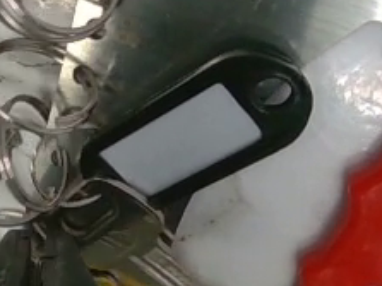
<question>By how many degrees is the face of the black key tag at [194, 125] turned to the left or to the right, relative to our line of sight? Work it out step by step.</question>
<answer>Normal (right, down, forward): (-0.08, 0.52, -0.85)
Result: 5 degrees left</answer>
